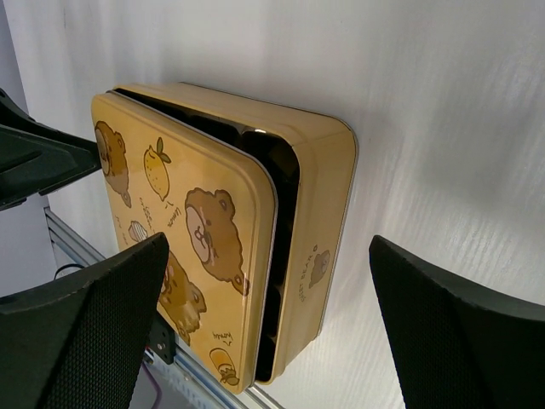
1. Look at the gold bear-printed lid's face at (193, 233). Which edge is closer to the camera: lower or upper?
The upper edge.
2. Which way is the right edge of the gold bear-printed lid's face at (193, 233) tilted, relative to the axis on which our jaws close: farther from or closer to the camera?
Closer to the camera.
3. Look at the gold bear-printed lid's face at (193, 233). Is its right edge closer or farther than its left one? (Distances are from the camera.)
Closer.
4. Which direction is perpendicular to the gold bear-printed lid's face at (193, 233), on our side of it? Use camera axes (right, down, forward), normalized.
(-0.67, 0.29, -0.68)
